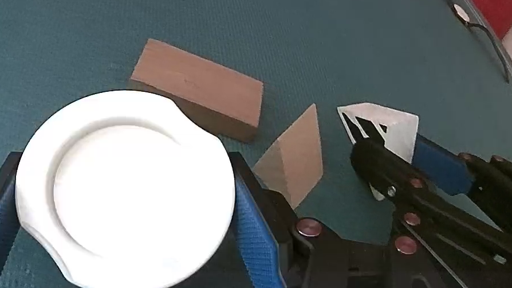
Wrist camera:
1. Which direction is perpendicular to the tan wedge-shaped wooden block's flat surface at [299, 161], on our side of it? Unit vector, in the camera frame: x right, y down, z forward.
(0.80, 0.16, -0.58)
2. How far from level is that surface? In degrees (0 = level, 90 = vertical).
44°
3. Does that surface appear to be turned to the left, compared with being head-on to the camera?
no
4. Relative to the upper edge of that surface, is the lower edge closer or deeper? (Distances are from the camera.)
deeper
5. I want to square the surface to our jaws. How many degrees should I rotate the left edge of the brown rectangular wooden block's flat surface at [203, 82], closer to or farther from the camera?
turn it 6° farther from the camera
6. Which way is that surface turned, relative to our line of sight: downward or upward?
up
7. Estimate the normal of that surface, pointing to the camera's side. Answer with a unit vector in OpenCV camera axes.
(0.41, -0.44, -0.80)
